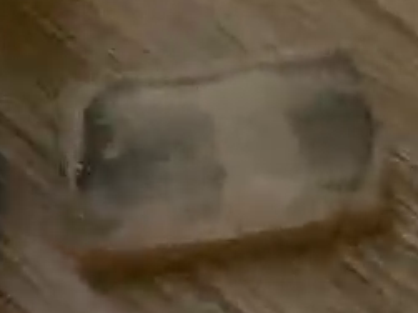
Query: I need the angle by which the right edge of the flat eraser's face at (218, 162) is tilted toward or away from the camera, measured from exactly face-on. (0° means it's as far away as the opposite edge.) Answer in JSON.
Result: {"direction": "away", "degrees": 4}
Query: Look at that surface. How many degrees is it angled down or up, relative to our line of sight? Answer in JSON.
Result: {"direction": "up", "degrees": 17}
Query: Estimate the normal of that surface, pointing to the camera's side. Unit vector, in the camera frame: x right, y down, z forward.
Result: x=0.06, y=-0.30, z=-0.95
